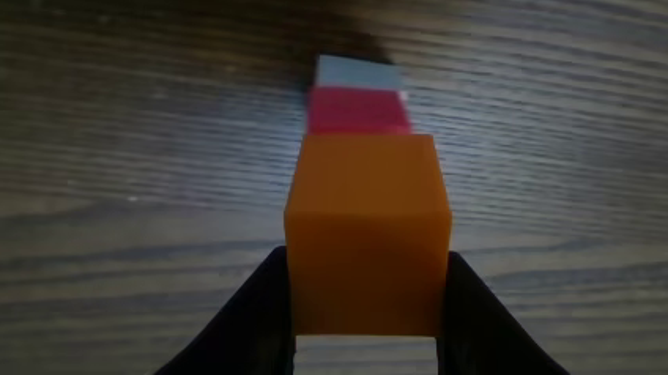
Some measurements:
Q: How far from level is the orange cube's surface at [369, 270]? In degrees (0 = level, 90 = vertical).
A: 4 degrees.
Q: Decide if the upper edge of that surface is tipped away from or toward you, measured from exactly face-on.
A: Toward.
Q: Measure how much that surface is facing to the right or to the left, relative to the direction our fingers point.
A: 4 degrees right.
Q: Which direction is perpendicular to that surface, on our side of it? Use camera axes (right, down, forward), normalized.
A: (-0.05, 0.47, -0.88)
